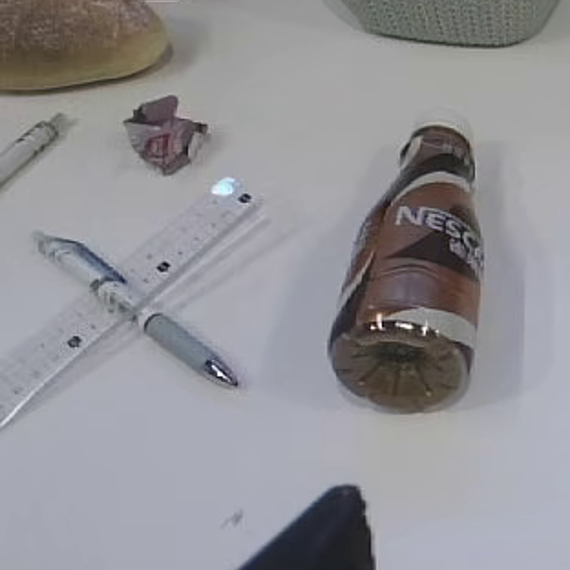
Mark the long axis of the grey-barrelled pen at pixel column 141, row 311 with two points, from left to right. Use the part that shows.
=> column 39, row 229 and column 235, row 387
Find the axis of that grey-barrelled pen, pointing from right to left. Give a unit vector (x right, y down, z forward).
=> x=-0.62, y=-0.47, z=0.63
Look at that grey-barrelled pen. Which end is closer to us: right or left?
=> right
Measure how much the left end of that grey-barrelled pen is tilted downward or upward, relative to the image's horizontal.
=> up by 39 degrees
